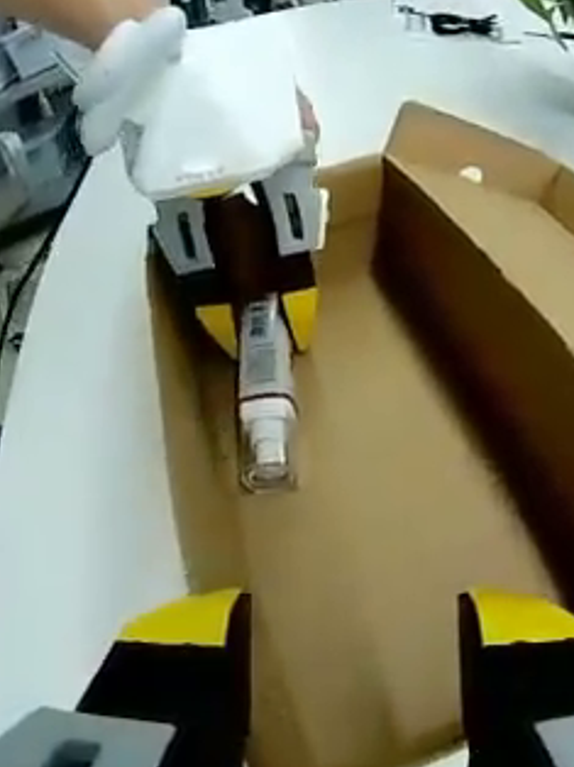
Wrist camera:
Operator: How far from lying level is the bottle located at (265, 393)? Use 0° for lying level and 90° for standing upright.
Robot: 11°
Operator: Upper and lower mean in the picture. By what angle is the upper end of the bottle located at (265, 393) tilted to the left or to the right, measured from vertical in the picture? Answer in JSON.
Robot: {"direction": "left", "degrees": 2}
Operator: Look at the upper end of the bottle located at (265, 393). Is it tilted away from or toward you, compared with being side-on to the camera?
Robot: Away
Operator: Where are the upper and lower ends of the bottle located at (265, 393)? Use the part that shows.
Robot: (263, 296) and (270, 490)
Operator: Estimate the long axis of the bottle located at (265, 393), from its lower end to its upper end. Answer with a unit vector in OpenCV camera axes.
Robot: (-0.05, -0.87, 0.49)
